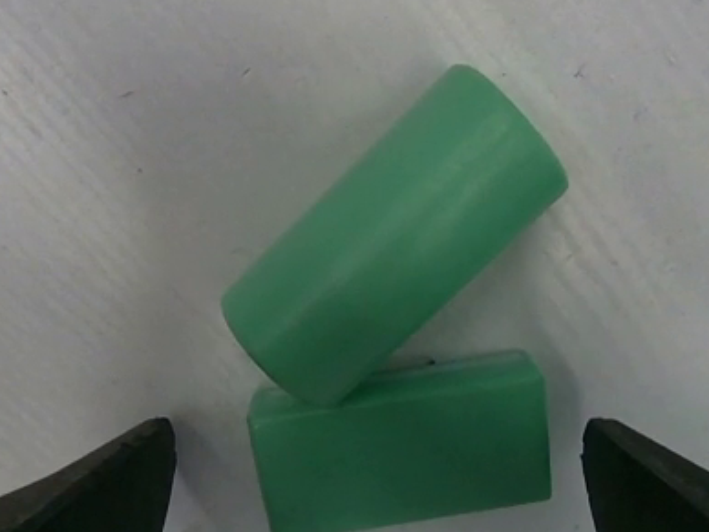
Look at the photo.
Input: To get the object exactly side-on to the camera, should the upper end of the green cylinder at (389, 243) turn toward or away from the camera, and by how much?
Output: turn it away from the camera by 4 degrees
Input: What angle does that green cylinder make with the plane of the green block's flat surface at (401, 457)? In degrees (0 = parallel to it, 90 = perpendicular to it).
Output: 1 degree
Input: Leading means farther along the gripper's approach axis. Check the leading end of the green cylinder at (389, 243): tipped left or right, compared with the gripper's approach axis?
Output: right
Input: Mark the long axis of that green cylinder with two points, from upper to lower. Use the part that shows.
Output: (517, 108) and (266, 373)
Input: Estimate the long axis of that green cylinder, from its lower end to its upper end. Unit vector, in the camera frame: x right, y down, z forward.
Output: [0.68, -0.72, -0.13]
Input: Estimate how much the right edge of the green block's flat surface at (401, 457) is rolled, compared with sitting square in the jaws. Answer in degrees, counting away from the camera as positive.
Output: 4
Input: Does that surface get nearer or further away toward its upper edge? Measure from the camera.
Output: nearer
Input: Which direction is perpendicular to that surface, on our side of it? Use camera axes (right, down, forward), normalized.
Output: [0.03, 0.24, -0.97]
